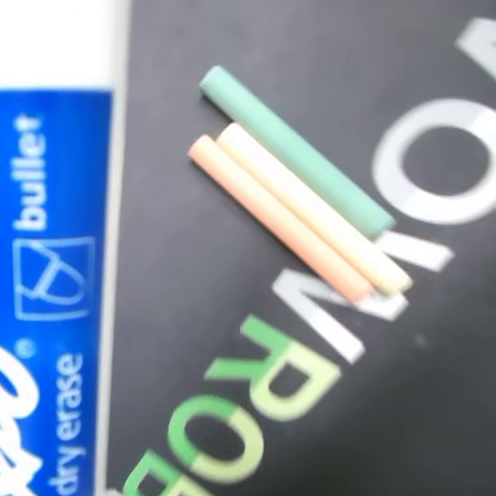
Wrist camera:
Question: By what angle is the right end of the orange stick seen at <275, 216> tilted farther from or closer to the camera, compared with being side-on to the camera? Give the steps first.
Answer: Ends: right <363, 298>; left <195, 142>
Axis, left to right (right, down, forward): (0.70, 0.71, 0.09)
Result: farther from the camera by 5 deg

